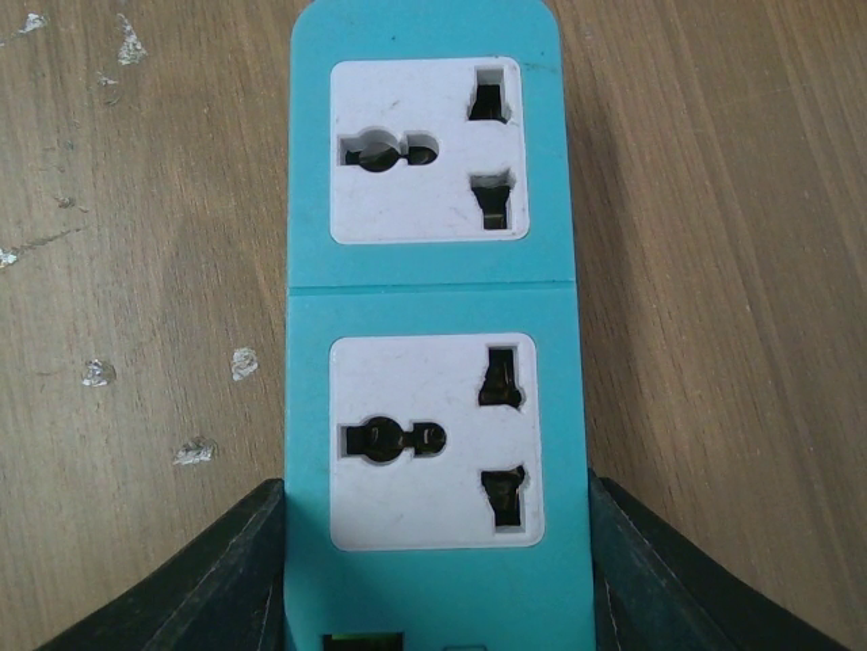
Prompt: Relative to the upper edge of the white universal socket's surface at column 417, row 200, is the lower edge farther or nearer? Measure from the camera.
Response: nearer

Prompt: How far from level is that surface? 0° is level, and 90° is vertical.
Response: 1 degree

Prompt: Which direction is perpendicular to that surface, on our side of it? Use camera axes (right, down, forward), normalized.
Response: [0.02, -0.13, -0.99]

